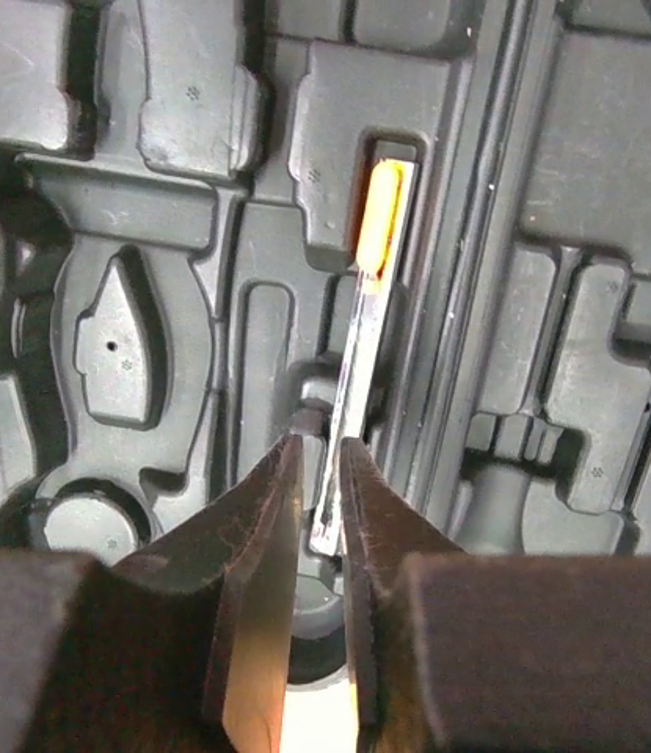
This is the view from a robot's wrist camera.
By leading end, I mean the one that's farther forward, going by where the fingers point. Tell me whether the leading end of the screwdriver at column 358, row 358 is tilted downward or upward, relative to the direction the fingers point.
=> Upward.
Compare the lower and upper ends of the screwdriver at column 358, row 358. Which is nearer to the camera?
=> The upper end.
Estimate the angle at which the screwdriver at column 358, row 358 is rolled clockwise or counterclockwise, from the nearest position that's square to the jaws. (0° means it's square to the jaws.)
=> 12° clockwise.
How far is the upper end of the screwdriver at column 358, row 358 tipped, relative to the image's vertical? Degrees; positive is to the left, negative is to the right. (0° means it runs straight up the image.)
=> -12
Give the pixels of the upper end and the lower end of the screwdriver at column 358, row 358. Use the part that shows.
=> column 401, row 159 and column 316, row 553
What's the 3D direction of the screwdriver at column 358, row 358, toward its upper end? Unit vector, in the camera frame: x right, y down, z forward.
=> (0.18, -0.91, -0.37)
